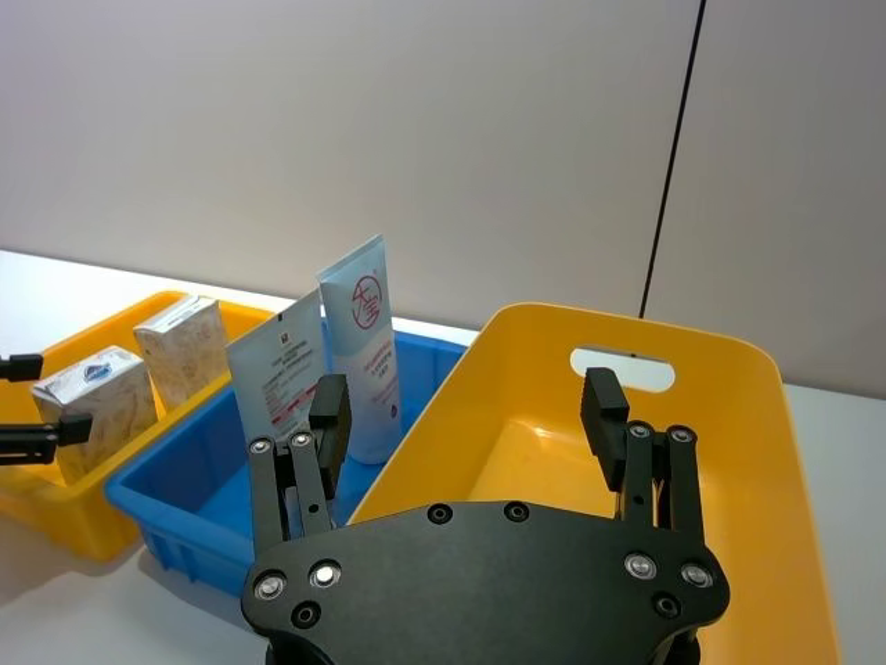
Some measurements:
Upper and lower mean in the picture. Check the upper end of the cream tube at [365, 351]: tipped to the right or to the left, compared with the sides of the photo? left
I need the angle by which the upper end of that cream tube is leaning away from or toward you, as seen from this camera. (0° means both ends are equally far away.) 32 deg toward
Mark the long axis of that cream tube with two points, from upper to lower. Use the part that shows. [346, 239] and [384, 463]
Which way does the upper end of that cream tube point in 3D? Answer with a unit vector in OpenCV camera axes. [-0.07, -0.87, -0.49]
